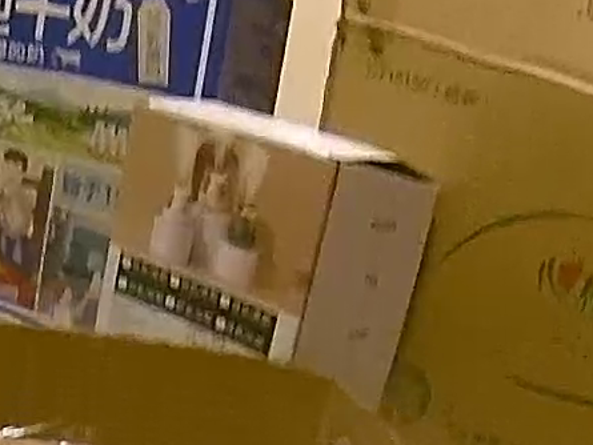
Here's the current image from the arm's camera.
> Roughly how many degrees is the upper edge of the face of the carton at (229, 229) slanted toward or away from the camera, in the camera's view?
0°
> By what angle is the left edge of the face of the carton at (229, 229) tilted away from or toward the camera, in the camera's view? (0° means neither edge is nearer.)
away by 33°
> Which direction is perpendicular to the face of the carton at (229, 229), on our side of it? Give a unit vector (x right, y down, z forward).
(-0.49, -0.02, -0.87)
